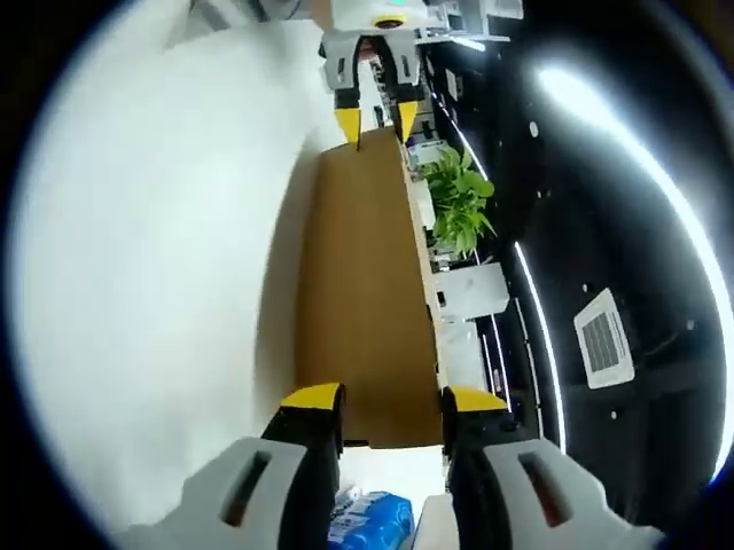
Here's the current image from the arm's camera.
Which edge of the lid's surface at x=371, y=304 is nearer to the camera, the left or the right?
Right.
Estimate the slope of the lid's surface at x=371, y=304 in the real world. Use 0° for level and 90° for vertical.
85°.
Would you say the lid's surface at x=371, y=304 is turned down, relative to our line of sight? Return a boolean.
False
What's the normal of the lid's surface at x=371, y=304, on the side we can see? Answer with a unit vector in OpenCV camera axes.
x=-0.44, y=-0.43, z=-0.78
